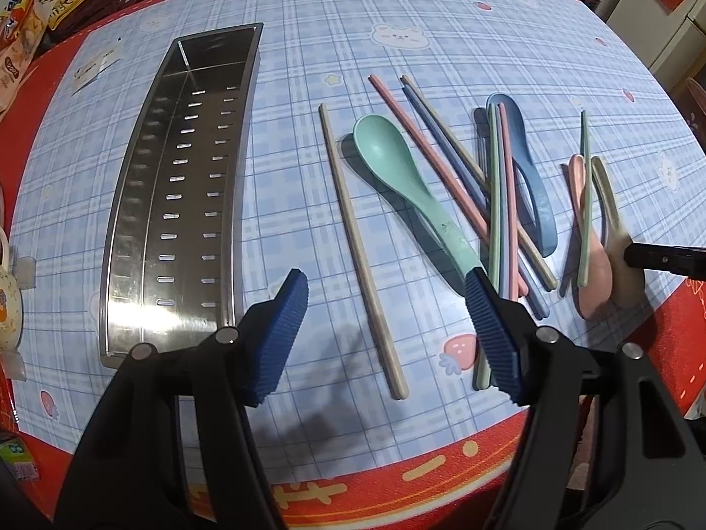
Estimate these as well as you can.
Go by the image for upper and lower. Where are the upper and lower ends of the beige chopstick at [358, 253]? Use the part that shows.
[321, 104] and [402, 399]
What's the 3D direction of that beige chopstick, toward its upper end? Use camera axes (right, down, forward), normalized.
[-0.24, -0.94, 0.24]
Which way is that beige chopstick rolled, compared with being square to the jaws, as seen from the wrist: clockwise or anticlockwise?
Anticlockwise
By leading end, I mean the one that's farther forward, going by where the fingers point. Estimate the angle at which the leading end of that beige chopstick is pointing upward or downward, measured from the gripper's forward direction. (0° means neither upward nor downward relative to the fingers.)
49 degrees up
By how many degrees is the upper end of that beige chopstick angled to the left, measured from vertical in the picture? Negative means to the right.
15
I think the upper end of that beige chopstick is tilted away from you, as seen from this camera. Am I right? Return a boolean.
True
